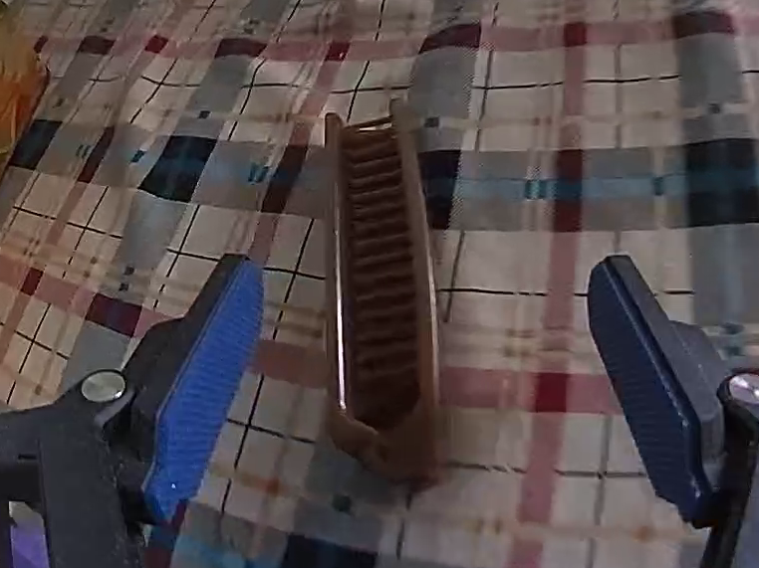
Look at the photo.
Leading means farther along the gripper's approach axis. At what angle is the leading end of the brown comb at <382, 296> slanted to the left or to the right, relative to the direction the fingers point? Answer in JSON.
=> {"direction": "left", "degrees": 5}
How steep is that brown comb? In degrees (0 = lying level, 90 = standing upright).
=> 2°
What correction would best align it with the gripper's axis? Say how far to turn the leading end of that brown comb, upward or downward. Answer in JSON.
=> {"turn": "down", "degrees": 33}
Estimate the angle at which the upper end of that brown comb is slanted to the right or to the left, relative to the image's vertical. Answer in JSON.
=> {"direction": "left", "degrees": 3}
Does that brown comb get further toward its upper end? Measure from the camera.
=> Yes
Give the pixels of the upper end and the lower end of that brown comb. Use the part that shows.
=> <374, 104> and <393, 484>
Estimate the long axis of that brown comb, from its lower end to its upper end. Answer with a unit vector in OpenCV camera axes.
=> [-0.04, -0.90, 0.44]
